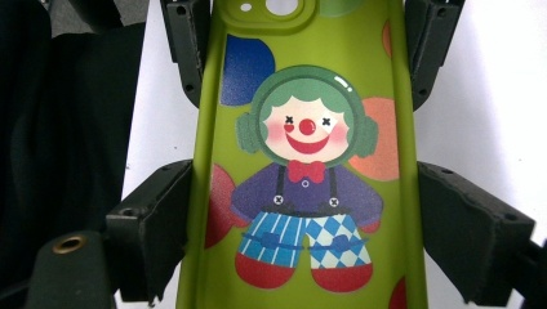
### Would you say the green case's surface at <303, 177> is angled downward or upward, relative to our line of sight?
upward

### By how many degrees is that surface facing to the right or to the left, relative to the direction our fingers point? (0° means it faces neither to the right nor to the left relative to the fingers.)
2 degrees to the left

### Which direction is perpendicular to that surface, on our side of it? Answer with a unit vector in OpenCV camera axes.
x=-0.01, y=-0.26, z=-0.97

